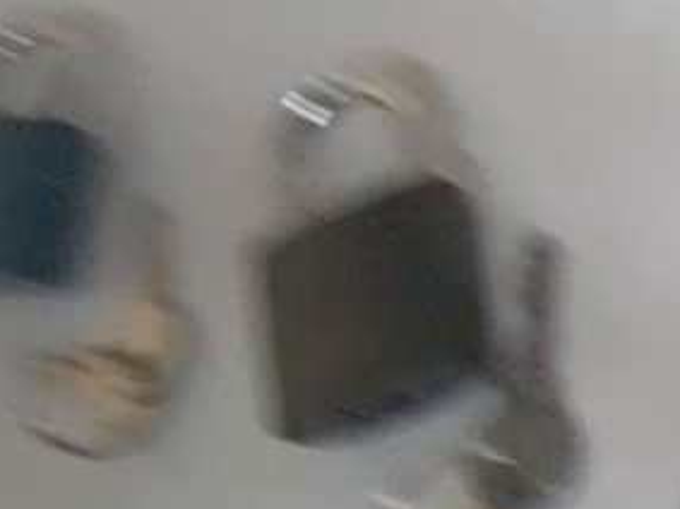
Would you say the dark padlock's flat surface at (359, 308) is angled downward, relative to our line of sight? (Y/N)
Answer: N
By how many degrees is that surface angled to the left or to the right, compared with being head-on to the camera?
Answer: left by 42 deg
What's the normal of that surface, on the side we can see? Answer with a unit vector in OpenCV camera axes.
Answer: (-0.65, -0.26, -0.71)
